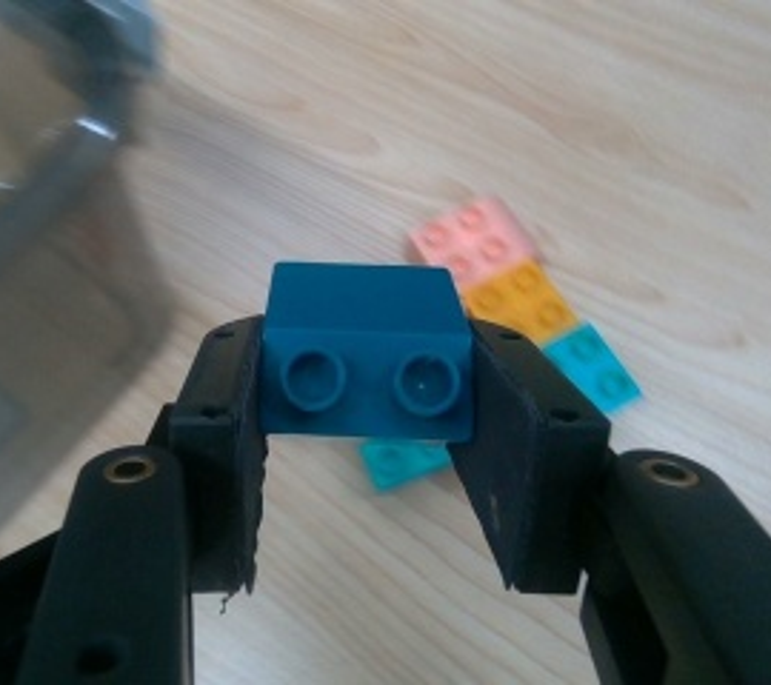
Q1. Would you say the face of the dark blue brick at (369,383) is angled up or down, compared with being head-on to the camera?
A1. down

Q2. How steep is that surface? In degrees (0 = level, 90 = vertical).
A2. 28 degrees

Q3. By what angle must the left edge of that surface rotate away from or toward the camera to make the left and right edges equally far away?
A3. turn it 3 degrees away from the camera

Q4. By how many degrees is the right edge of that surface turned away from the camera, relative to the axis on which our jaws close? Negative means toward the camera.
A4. -4

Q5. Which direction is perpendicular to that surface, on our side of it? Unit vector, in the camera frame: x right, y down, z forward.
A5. [0.08, 0.13, -0.99]

